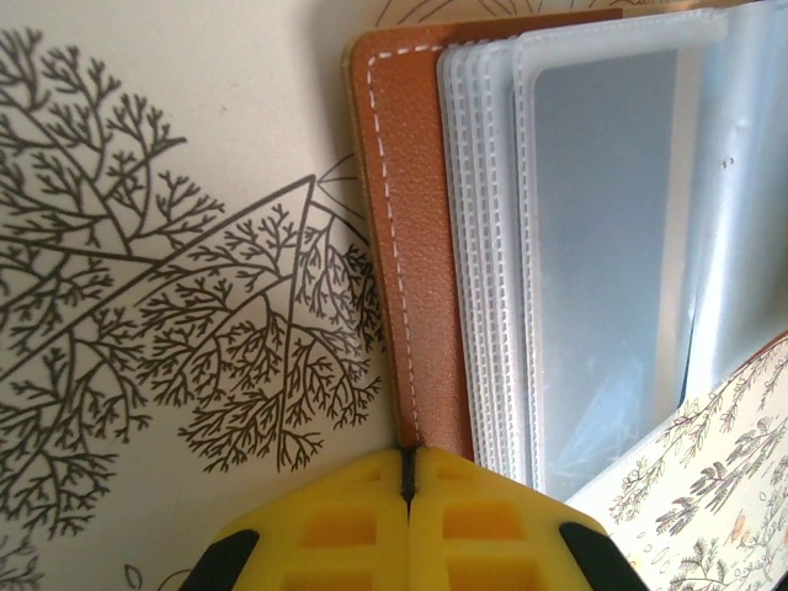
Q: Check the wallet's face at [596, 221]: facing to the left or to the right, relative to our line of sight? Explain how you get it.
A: Normal (right, down, forward): x=0.56, y=0.24, z=-0.79
Result: to the right
